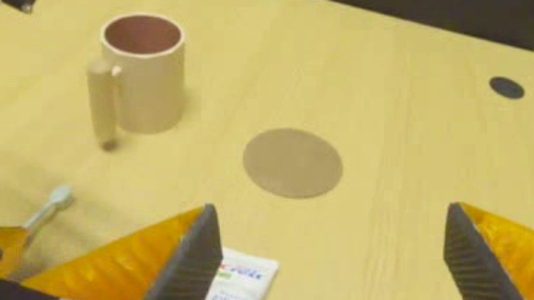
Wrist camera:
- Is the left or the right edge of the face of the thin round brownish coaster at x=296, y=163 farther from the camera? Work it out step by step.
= Normal (right, down, forward): [0.12, -0.65, -0.75]
Result: Right
